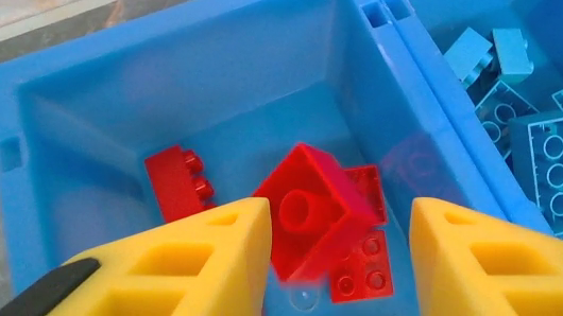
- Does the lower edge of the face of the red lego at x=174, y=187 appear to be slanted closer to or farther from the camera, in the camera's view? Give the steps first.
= Normal (right, down, forward): x=-0.08, y=-0.20, z=-0.98
Result: Closer
